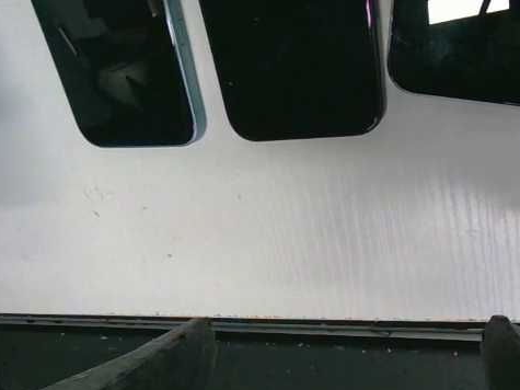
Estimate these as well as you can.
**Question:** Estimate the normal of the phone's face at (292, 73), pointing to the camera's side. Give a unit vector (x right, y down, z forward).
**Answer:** x=-0.47, y=0.35, z=-0.81

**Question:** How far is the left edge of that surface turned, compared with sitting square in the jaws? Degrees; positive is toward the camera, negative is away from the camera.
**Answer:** -18

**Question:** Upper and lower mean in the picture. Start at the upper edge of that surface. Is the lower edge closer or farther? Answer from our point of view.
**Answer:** farther

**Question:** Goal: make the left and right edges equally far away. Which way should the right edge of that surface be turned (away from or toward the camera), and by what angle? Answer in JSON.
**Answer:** {"turn": "away", "degrees": 25}

